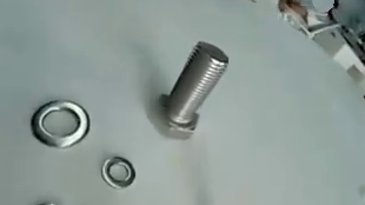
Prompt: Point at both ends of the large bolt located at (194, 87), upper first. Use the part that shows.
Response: (216, 46) and (170, 128)

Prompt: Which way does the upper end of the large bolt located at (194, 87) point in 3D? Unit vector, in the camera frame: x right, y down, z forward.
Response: (0.40, -0.67, -0.63)

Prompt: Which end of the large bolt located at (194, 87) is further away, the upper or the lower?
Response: The lower end.

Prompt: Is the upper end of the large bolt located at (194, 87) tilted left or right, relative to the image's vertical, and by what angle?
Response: Right by 29 deg.

